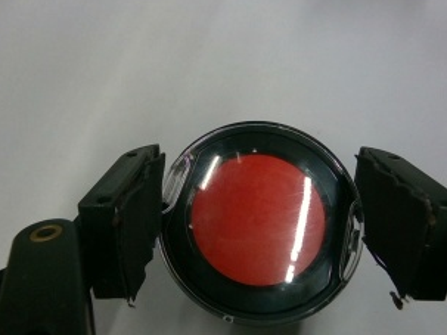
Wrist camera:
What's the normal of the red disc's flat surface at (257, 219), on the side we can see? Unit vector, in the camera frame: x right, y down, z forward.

[0.01, -0.39, -0.92]

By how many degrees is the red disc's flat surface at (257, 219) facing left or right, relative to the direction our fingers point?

2° right

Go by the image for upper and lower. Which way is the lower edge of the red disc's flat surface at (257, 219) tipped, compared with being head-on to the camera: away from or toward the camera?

Toward

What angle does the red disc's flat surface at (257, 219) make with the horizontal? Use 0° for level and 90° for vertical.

1°

